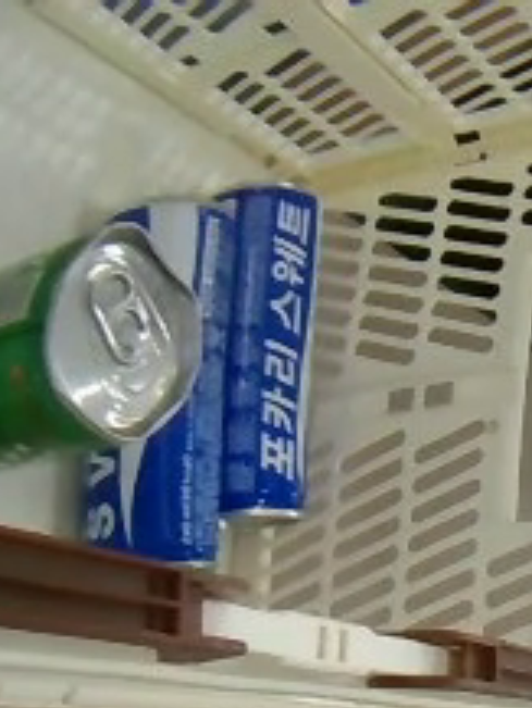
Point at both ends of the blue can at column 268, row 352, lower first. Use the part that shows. column 263, row 521 and column 282, row 183
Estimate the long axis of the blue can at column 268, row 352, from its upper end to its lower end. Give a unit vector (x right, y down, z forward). x=-0.02, y=0.98, z=-0.20
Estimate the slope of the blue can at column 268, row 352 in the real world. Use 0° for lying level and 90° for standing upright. 1°
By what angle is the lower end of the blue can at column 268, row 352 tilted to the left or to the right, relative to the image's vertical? to the left by 3°
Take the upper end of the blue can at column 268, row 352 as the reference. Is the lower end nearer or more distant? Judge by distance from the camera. nearer
